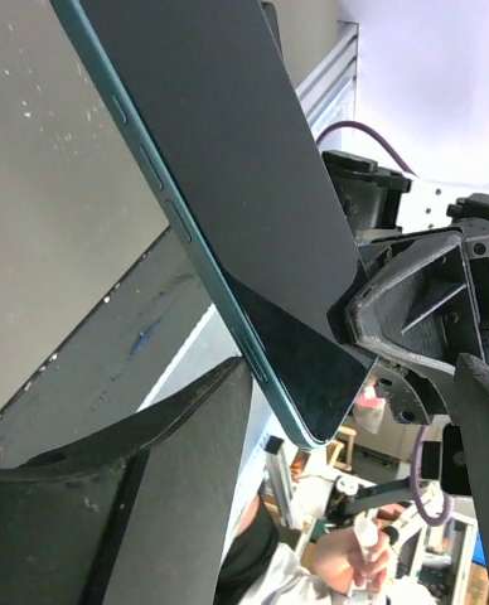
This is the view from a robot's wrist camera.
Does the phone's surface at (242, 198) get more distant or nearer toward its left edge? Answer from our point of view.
Nearer

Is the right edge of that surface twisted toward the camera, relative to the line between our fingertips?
Nope

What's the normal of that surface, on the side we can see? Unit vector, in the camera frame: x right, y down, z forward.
[0.71, -0.06, -0.70]

